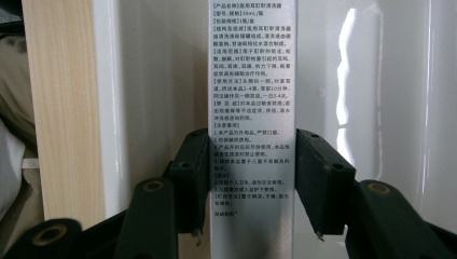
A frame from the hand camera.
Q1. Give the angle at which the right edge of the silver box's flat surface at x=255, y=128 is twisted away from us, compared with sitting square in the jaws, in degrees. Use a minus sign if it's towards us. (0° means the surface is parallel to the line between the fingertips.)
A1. -2

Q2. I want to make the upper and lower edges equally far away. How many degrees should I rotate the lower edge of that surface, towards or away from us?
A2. Turn it 3 degrees towards us

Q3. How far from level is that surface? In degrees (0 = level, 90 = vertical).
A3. 4 degrees

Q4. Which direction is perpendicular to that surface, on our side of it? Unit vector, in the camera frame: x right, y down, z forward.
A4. x=-0.03, y=0.05, z=-1.00

